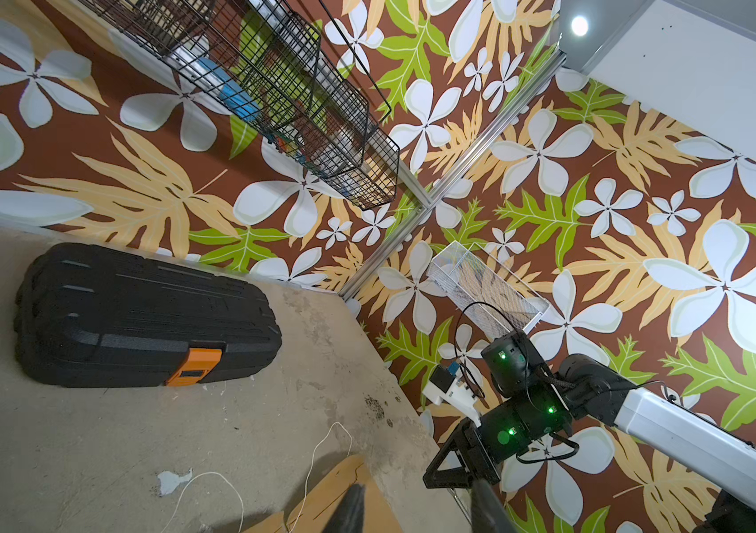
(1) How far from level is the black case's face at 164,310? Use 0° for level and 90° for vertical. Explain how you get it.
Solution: Normal (right, down, forward): [0.69, -0.69, -0.23]
Up: [0.68, -0.70, -0.23]
Result: 1 degree
